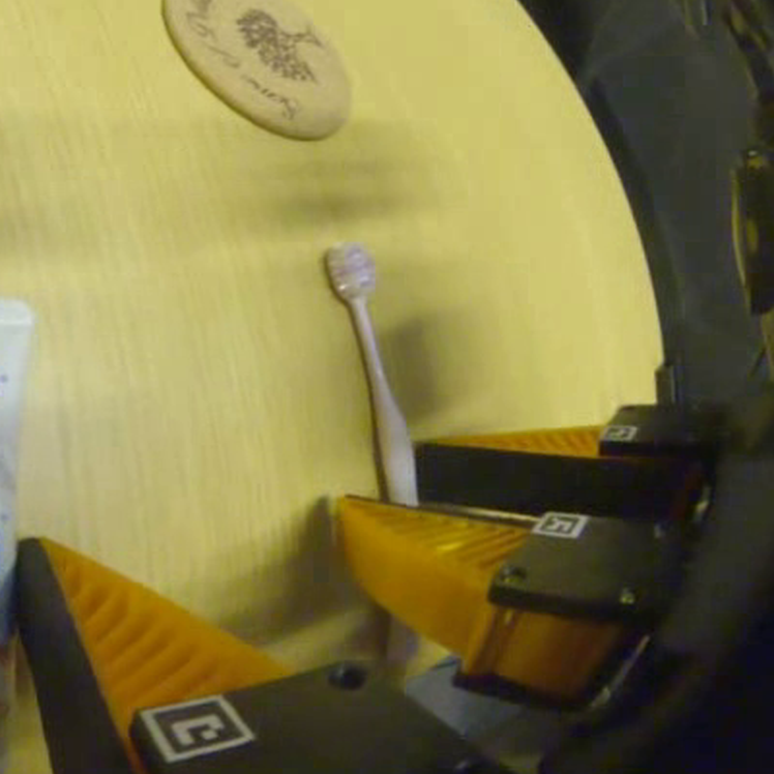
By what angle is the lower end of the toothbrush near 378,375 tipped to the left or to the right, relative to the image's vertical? to the right by 14°
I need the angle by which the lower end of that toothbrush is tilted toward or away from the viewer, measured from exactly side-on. away from the viewer by 4°
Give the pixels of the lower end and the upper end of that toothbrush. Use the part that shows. 402,508 and 335,245
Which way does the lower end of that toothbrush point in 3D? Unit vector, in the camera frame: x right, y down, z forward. (0.26, 0.96, 0.09)
